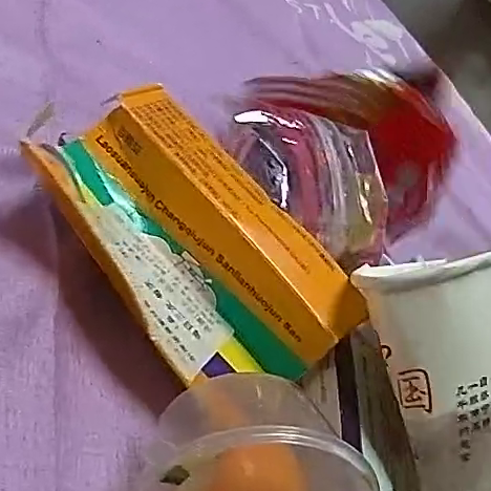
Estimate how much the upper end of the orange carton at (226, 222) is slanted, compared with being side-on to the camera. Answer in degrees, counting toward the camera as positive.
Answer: -18
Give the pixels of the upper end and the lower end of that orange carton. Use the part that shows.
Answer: (108, 106) and (341, 342)
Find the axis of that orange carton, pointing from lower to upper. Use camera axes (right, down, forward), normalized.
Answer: (-0.68, -0.69, 0.25)
